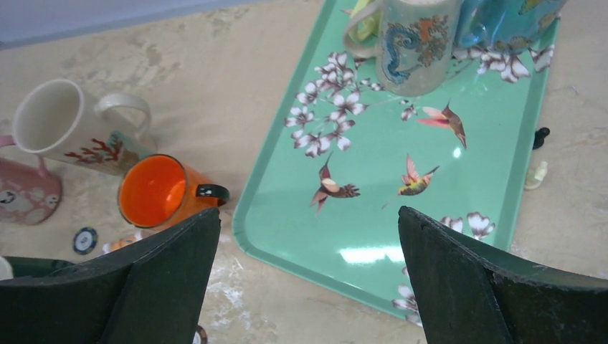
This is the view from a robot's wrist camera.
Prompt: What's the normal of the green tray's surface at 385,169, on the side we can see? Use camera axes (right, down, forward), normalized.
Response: (-0.22, -0.30, -0.93)

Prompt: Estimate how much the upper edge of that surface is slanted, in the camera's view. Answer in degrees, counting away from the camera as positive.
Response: 18

